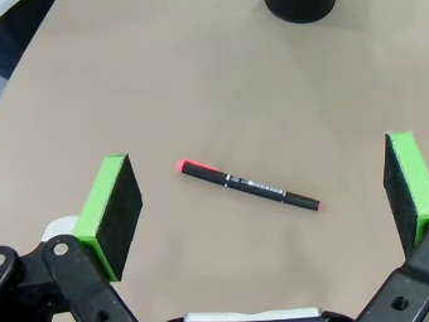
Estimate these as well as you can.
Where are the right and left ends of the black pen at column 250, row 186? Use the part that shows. column 322, row 207 and column 178, row 163
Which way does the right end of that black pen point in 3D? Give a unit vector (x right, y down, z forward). (0.94, 0.30, -0.19)
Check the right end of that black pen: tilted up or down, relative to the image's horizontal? down
